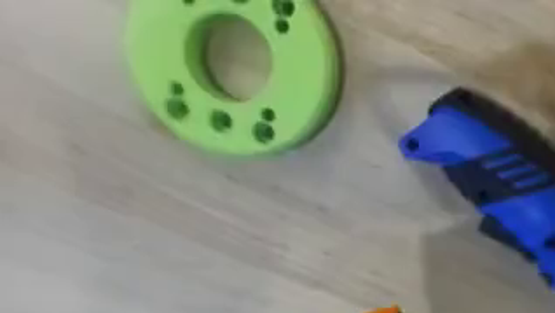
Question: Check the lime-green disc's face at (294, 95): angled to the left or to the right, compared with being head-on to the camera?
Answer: to the left

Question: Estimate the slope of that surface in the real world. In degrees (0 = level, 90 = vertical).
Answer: 1°

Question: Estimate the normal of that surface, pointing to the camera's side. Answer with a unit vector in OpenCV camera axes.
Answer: (-0.29, 0.10, -0.95)

